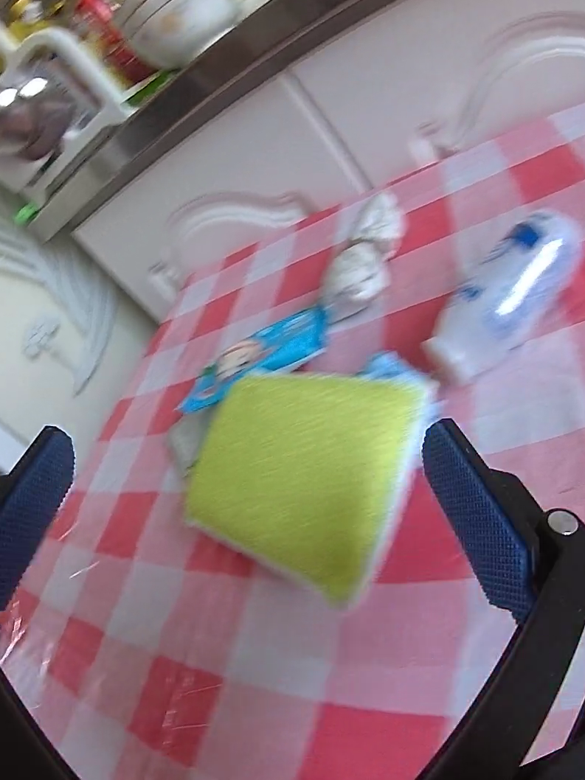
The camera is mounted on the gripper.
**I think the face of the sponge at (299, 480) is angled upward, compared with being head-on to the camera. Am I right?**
Yes.

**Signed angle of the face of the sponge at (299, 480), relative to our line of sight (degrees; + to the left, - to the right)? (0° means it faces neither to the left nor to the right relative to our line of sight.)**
32

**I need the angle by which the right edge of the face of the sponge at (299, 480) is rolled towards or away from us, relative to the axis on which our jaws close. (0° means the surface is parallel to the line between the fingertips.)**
37° towards us.

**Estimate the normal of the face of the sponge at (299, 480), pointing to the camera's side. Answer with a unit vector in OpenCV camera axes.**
x=-0.53, y=-0.37, z=-0.76

